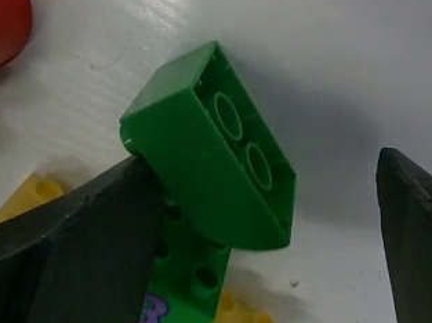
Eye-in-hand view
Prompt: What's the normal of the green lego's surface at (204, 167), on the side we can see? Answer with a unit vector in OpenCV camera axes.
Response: [-0.19, 0.54, -0.82]

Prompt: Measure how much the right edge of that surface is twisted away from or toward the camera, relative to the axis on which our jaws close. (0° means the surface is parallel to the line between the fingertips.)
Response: toward by 4°

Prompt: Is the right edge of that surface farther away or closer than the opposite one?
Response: closer

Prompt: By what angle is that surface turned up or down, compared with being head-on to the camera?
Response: down by 34°

